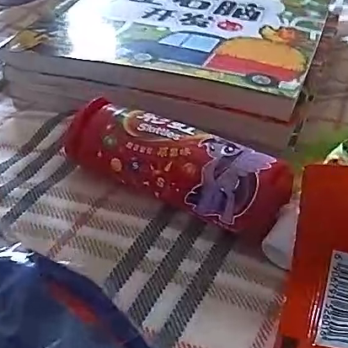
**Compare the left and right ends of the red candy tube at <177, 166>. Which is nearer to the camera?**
The right end

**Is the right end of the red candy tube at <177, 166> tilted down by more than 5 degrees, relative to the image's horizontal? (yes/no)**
Yes

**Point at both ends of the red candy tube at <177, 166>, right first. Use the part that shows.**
<286, 211> and <67, 125>

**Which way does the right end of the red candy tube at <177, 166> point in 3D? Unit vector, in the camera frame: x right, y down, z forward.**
[0.84, 0.33, -0.43]

